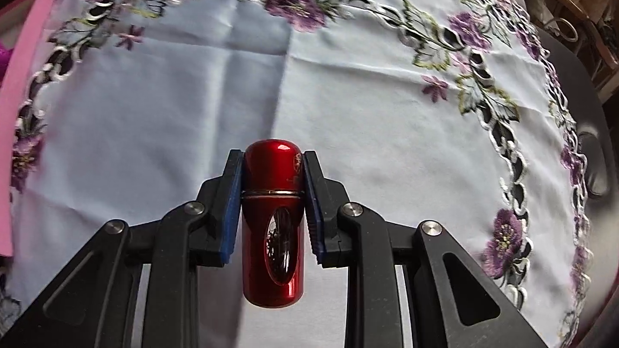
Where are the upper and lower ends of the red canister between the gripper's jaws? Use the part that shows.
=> <275, 139> and <272, 307>
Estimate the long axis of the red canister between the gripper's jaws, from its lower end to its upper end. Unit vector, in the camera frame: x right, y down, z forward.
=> (-0.02, -0.99, 0.10)
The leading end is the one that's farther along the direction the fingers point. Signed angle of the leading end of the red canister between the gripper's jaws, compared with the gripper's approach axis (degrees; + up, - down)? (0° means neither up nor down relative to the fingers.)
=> 51
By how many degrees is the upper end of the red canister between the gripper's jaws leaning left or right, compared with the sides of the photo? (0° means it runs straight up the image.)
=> right by 1°
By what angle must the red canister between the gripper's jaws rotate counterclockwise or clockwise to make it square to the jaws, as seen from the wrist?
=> turn it counterclockwise by 1°
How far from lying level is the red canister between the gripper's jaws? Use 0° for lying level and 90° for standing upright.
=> 8°
